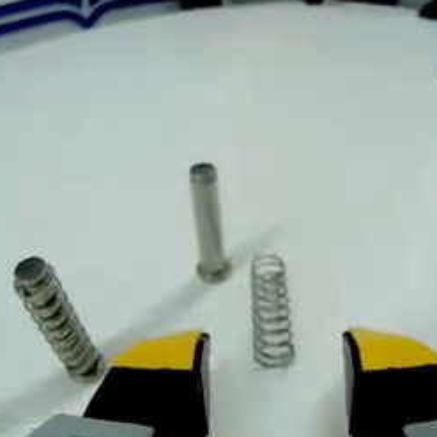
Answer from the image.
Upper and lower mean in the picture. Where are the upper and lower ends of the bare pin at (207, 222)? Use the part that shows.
(201, 163) and (214, 282)

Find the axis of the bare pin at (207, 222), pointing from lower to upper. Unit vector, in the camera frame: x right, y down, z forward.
[-0.06, -0.78, -0.62]

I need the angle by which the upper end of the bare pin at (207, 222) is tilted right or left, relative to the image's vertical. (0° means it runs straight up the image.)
6 deg left

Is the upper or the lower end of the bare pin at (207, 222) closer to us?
Upper

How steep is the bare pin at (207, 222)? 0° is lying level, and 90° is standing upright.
90 deg

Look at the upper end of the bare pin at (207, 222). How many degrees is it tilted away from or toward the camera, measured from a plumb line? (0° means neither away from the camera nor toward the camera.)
0 deg

